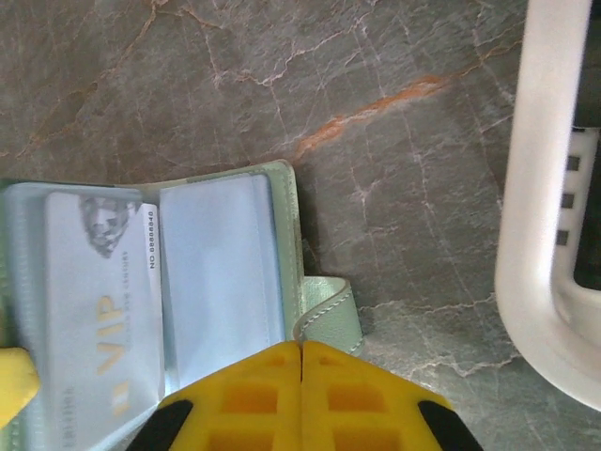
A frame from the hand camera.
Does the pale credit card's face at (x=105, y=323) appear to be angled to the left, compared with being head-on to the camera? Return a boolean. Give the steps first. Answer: Normal (right, down, forward): [0.92, -0.11, -0.38]
Result: false
